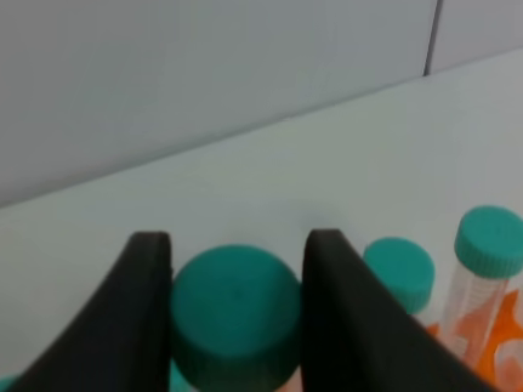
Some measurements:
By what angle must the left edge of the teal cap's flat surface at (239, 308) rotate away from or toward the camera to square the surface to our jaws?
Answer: turn it 5 degrees away from the camera
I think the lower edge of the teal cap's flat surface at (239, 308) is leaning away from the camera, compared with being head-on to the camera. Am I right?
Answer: no
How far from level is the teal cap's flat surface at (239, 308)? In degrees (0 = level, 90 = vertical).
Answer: 8 degrees
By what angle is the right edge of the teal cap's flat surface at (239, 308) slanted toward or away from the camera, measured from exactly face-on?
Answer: 6 degrees away
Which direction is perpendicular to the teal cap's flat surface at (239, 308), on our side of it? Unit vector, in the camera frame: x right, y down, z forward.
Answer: [0.11, -0.65, -0.75]
